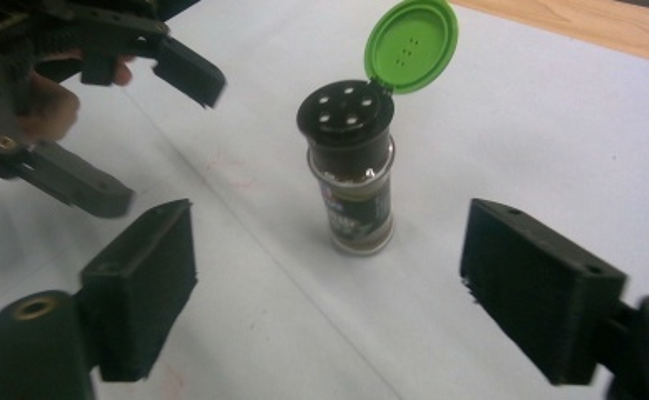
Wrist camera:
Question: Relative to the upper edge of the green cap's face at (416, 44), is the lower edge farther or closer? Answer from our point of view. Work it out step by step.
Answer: Normal (right, down, forward): (-0.51, -0.10, -0.85)
Result: closer

